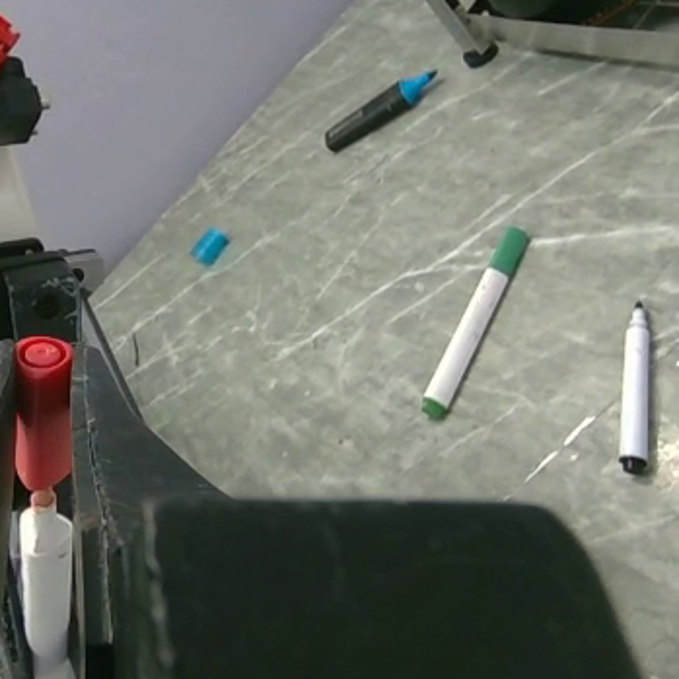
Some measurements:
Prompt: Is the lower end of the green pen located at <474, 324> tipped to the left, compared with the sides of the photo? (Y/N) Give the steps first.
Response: Ends: lower <430, 417>; upper <520, 229>
Result: Y

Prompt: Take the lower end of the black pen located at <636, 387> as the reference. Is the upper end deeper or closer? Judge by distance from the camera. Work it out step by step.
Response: Ends: upper <639, 302>; lower <633, 474>
Axis, lower to upper (right, down, forward): (0.22, -0.83, 0.51)
Result: Deeper

